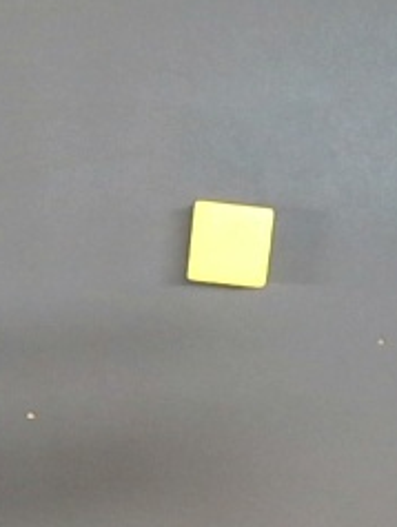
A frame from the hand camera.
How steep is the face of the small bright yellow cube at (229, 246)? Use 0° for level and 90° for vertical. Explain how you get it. Normal (right, down, forward): [-0.08, 0.08, -0.99]
Up: [-0.05, 0.06, -1.00]
Result: 3°
